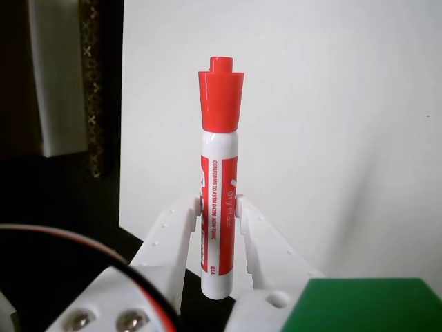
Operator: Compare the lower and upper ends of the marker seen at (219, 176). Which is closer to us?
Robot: Upper
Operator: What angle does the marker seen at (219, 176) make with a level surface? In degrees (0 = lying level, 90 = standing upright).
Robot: 3°
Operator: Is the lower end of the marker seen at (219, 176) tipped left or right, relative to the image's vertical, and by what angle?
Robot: 1° left
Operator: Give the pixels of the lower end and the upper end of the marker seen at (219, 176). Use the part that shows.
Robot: (217, 299) and (221, 57)
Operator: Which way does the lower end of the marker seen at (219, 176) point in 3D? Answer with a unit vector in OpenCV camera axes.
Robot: [-0.02, 0.95, 0.32]
